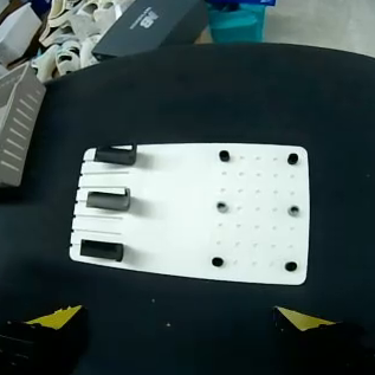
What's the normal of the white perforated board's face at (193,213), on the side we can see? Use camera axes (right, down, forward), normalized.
[-0.22, -0.26, -0.94]
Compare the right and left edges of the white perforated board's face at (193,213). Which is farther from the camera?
Left.
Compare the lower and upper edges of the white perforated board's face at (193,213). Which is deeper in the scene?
Upper.
